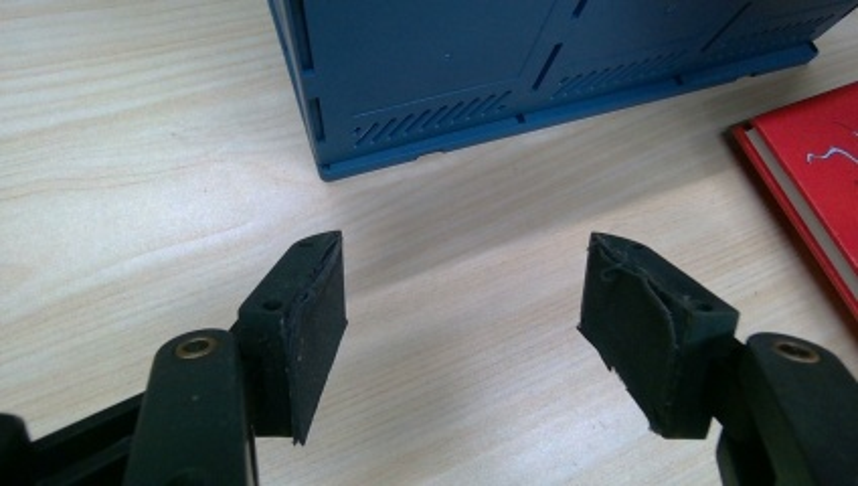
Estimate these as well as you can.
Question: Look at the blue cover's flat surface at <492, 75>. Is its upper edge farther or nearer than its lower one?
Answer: nearer

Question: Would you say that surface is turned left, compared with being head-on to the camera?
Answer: no

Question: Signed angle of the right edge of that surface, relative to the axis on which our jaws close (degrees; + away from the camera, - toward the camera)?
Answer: 20

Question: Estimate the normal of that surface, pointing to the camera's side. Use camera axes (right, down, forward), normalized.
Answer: (0.34, 0.91, -0.24)

